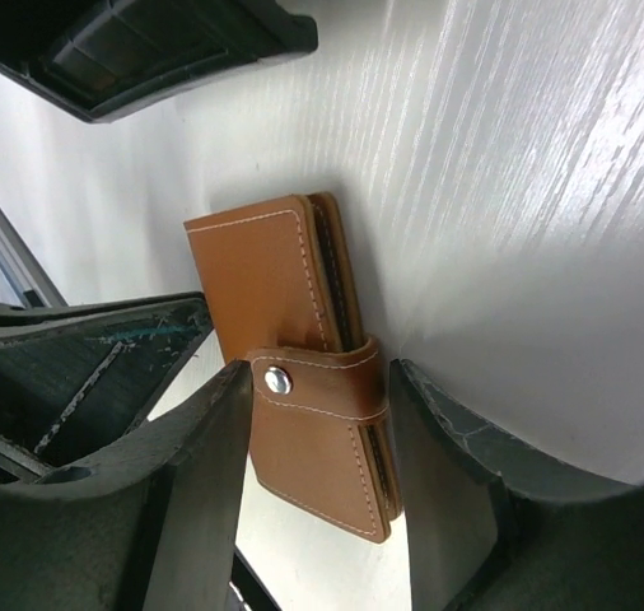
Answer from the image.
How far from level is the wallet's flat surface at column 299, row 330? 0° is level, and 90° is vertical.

4 degrees.

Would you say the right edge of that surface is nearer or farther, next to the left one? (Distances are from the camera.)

Nearer.

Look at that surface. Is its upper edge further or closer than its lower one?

Closer.

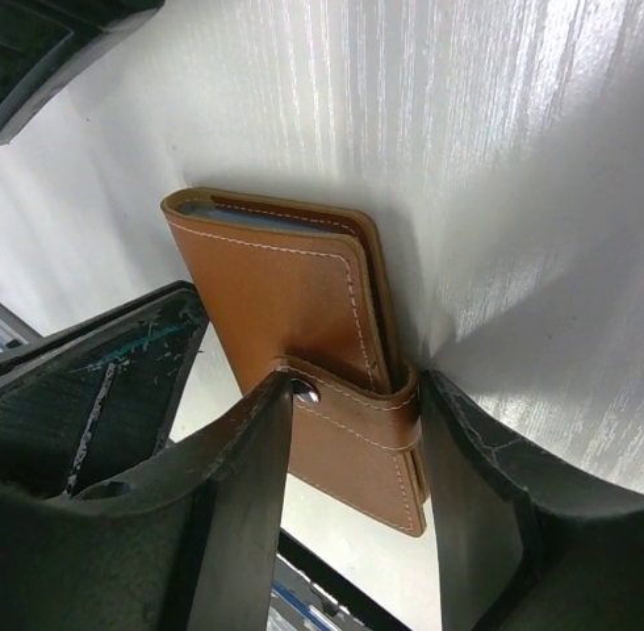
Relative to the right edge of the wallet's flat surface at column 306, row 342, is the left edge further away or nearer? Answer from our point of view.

Further away.

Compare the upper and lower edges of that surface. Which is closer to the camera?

Upper.

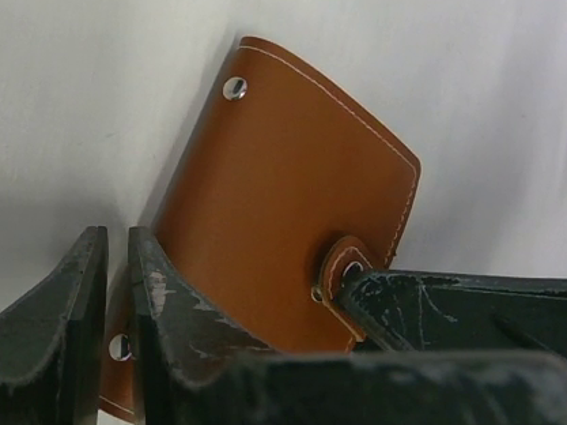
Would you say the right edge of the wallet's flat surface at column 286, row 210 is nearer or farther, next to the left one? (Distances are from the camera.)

Farther.

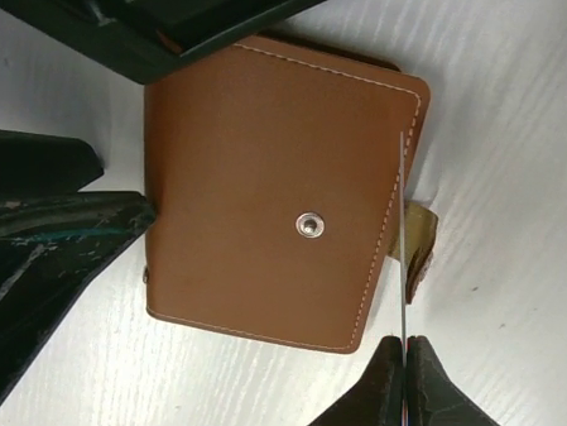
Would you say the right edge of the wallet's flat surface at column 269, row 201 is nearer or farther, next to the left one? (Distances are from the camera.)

Nearer.

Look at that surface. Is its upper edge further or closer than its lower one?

Closer.

